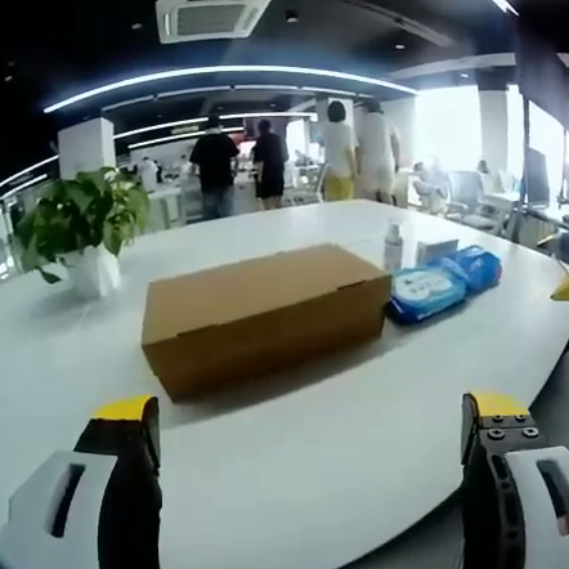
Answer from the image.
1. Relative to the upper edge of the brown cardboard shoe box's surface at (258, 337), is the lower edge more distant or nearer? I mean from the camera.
more distant
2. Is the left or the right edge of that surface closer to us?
the left edge
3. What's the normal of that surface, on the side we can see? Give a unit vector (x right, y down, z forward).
[0.37, 0.43, -0.82]
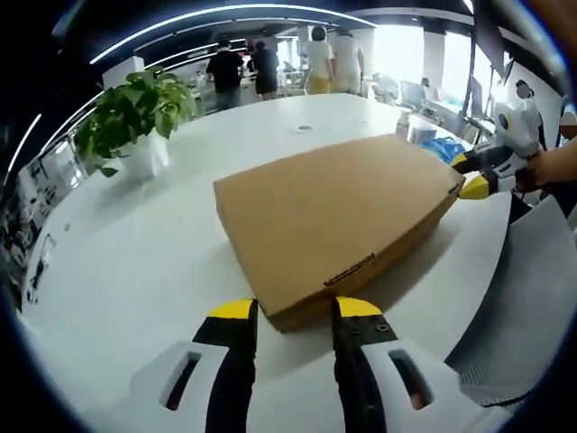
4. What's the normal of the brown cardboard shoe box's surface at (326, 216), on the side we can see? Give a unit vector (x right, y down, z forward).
[-0.06, -0.69, -0.72]
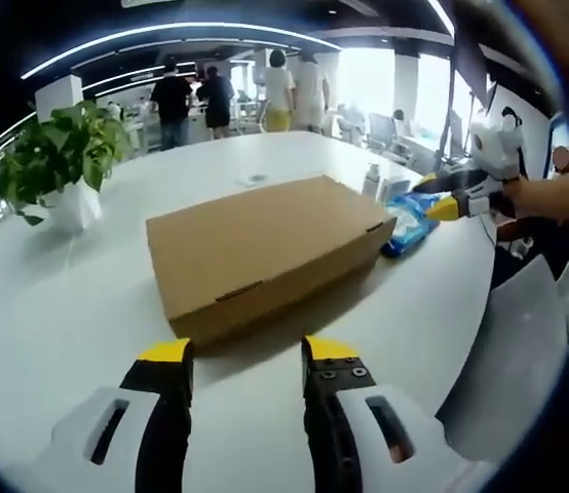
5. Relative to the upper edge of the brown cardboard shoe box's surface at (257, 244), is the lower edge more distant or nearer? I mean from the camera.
nearer
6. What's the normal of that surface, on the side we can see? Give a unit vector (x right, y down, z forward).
[0.07, -0.76, -0.64]
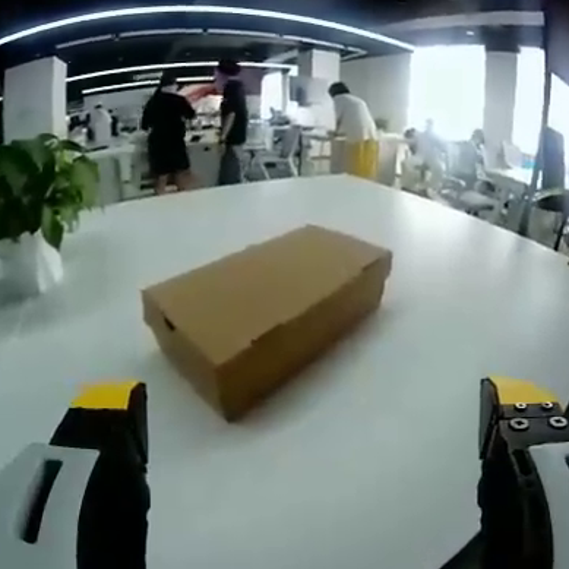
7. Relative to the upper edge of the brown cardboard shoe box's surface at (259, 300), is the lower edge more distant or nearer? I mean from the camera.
nearer
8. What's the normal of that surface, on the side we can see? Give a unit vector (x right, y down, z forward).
[0.00, -0.85, -0.53]
